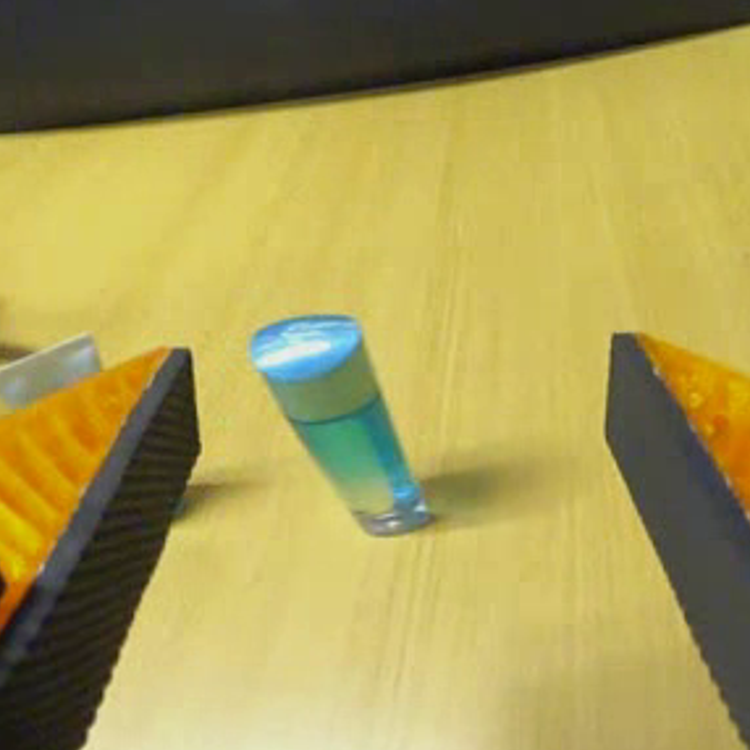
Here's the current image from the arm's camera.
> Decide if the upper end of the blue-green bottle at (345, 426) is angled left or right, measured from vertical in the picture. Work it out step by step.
Ends: upper (294, 316); lower (400, 534)
Result: Left
